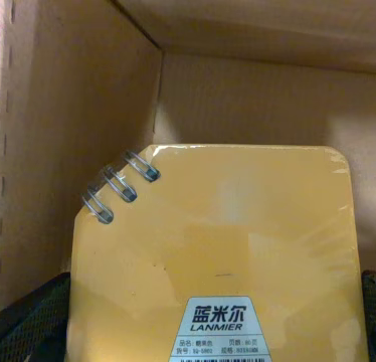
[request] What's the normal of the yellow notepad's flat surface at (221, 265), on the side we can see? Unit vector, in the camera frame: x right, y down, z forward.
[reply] x=-0.06, y=-0.24, z=-0.97
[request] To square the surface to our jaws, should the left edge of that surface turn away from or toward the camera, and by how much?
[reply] turn it 1° away from the camera
